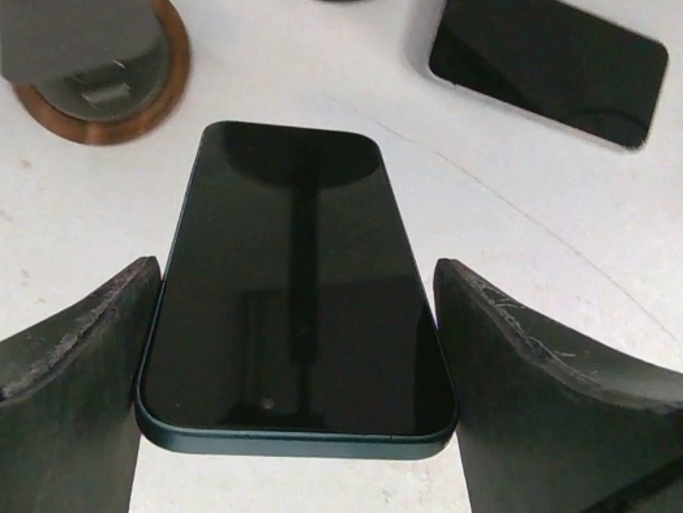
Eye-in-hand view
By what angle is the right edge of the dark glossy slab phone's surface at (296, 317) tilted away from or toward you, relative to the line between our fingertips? 7 deg away from me
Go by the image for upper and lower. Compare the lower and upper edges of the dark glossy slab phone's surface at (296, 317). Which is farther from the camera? the upper edge
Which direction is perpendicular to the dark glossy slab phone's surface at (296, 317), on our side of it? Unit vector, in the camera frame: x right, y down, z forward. x=0.15, y=-0.75, z=-0.64
